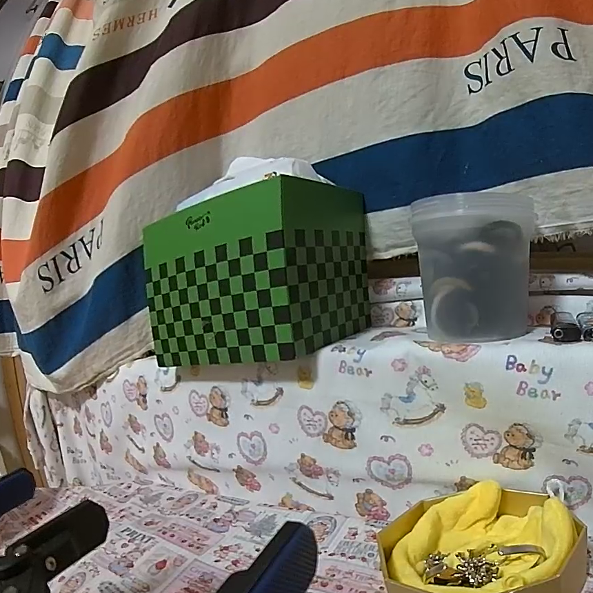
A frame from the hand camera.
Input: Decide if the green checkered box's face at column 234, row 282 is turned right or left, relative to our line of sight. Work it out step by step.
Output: Normal (right, down, forward): [-0.56, 0.12, -0.82]
Result: Left
